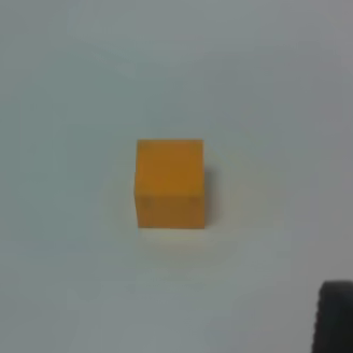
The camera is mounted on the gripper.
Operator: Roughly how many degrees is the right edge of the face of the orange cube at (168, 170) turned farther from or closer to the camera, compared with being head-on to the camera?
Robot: closer by 2 deg
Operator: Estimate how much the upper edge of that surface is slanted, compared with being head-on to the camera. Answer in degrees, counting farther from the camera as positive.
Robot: 37
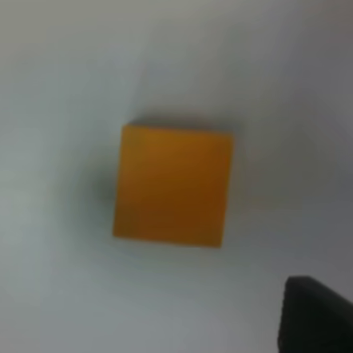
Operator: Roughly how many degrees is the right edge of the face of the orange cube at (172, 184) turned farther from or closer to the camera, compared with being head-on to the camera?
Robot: farther by 3 deg
